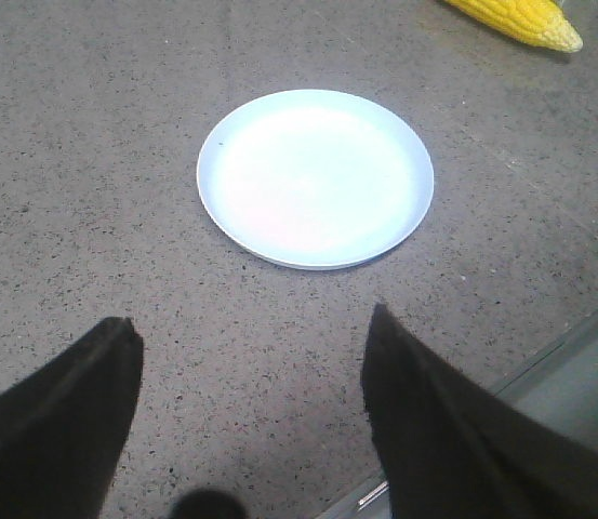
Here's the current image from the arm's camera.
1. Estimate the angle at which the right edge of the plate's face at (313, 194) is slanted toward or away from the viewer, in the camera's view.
5° away from the viewer.
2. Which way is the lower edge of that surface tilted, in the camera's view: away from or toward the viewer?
Toward the viewer.
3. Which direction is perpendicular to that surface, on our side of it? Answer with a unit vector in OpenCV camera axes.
[0.05, -0.54, -0.84]
